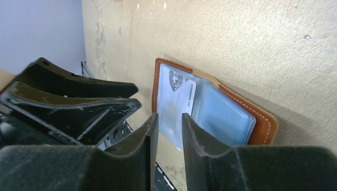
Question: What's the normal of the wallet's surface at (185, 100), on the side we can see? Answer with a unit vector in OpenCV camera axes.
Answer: (-0.82, 0.16, -0.54)

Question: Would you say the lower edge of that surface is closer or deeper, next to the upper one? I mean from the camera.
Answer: deeper

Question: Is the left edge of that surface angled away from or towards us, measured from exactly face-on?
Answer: away from us

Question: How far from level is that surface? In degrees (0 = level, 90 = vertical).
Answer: 1 deg

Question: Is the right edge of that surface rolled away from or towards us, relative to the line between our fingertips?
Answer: towards us

